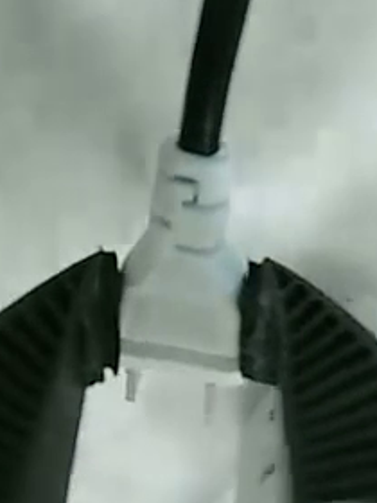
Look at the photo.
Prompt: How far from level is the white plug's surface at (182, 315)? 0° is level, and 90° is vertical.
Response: 23°

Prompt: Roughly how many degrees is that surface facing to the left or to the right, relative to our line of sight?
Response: Left by 5°

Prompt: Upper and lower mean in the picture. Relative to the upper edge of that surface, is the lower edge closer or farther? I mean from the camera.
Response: Farther

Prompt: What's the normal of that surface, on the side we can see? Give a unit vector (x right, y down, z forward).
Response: [-0.08, 0.14, -0.99]

